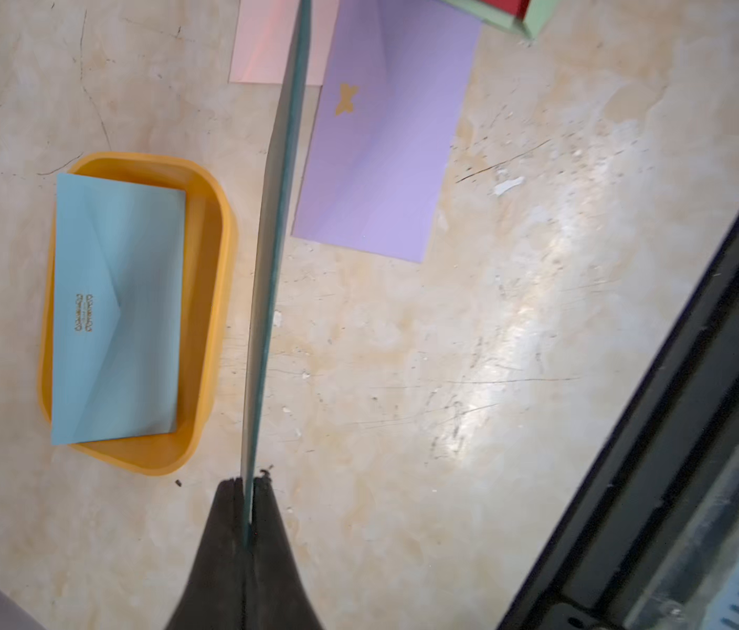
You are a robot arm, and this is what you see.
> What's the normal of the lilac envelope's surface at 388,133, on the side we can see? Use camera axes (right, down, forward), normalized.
[0.07, 0.09, -0.99]
